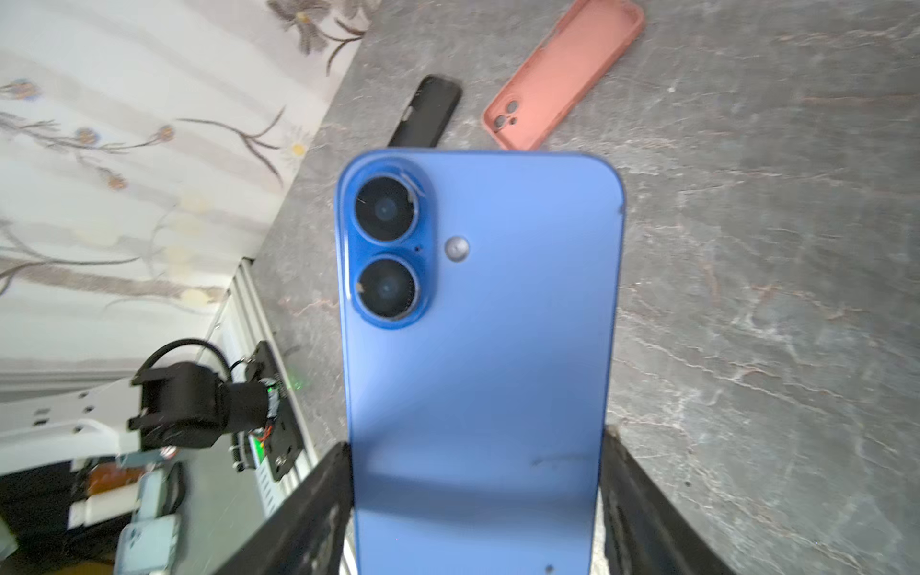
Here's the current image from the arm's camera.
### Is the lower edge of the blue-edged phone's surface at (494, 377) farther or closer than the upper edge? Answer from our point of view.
farther

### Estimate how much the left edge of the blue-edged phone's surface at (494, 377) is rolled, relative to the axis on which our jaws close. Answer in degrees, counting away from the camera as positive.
2

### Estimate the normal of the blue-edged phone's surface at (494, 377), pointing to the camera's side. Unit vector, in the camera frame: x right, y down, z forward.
(-0.06, 0.19, -0.98)

